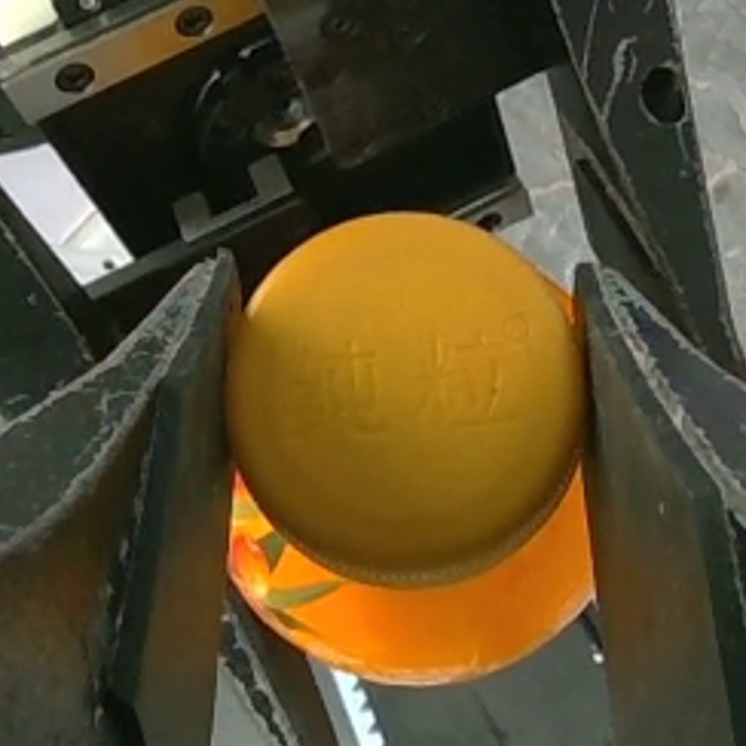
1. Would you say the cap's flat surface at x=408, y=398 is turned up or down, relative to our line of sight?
up
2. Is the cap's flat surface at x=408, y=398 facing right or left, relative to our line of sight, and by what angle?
left by 1 degree
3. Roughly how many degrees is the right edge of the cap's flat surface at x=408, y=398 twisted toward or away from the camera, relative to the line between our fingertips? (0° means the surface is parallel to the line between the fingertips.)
0 degrees
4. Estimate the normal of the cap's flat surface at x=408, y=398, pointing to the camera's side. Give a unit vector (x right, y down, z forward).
[-0.05, -0.16, -0.99]
